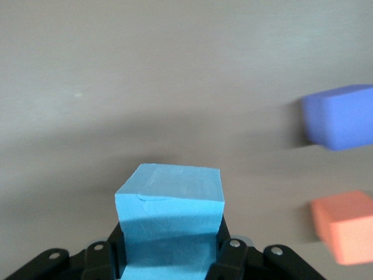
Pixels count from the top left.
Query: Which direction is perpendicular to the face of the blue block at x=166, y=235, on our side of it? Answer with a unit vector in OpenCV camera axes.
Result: x=-0.04, y=0.24, z=-0.97
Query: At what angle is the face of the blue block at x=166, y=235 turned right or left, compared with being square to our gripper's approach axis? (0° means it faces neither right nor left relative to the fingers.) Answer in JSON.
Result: {"direction": "left", "degrees": 2}
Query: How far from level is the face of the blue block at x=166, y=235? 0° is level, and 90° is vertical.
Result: 3 degrees
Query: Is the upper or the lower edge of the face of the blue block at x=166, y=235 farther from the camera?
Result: lower
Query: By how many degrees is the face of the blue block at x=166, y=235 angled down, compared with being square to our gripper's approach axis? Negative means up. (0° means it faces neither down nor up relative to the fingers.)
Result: 8
